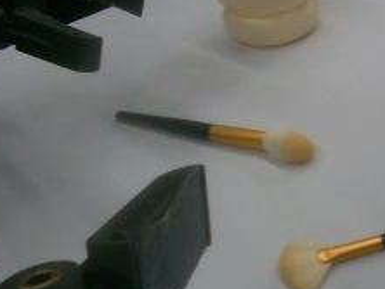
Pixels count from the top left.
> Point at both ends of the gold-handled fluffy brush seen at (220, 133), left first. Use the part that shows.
(116, 114) and (313, 150)
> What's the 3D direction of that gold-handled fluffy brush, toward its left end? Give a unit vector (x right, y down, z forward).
(-0.73, -0.15, 0.66)
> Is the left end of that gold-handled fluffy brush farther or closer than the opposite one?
Farther
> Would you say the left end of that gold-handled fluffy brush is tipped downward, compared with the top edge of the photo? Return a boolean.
False
